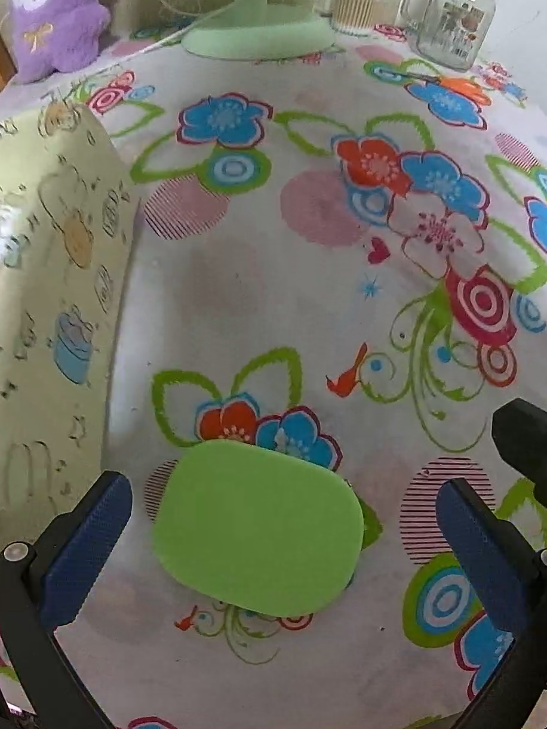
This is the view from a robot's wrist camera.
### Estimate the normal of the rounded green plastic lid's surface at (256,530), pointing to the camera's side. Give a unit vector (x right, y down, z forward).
[-0.05, -0.34, -0.94]

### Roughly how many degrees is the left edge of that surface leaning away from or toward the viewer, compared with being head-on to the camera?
away by 6°

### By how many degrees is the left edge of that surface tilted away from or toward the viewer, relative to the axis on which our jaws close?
away by 2°

